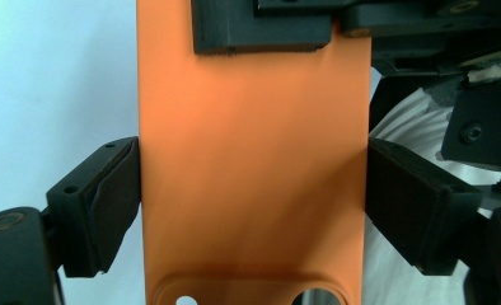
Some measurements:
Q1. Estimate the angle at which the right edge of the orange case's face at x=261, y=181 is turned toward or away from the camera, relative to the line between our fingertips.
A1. 2 deg toward

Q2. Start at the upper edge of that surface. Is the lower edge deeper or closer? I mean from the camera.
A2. deeper

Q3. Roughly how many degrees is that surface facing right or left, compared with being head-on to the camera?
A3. 4 deg right

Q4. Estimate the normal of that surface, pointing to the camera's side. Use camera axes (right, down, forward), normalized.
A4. [0.04, 0.08, -1.00]

